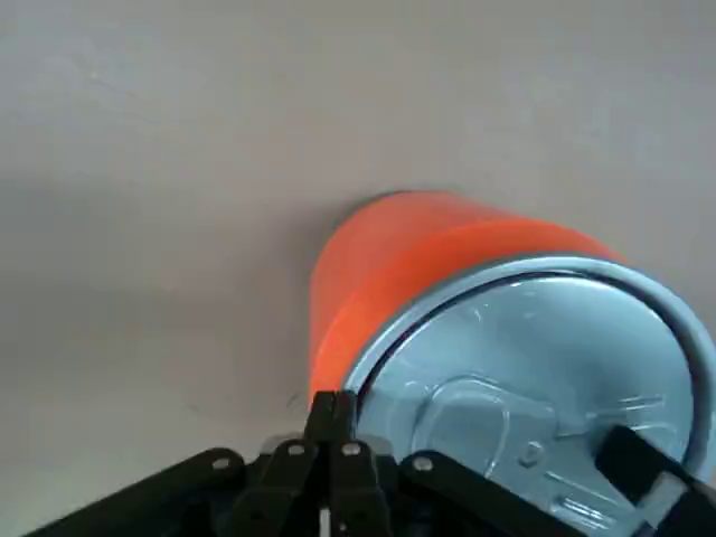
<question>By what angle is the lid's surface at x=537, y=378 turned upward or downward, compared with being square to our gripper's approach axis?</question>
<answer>down by 6°</answer>
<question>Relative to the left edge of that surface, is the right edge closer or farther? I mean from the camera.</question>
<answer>farther</answer>
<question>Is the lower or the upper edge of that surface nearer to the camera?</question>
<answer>upper</answer>
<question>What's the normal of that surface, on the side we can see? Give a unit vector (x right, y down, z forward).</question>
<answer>[0.10, 0.21, -0.97]</answer>
